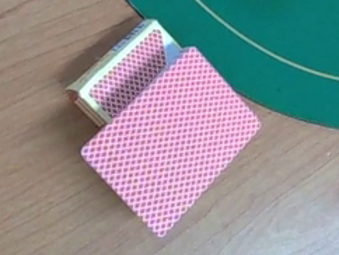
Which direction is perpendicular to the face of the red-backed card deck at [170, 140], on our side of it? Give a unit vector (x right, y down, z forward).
[0.33, -0.09, -0.94]
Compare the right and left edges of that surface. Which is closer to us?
left
